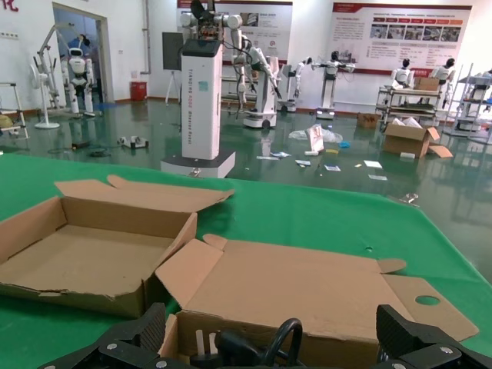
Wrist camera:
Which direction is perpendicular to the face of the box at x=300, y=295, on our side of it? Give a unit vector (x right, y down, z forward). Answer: (0.08, -0.99, -0.14)
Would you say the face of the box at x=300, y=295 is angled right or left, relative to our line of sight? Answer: Right
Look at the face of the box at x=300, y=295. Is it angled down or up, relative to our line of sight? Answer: Up
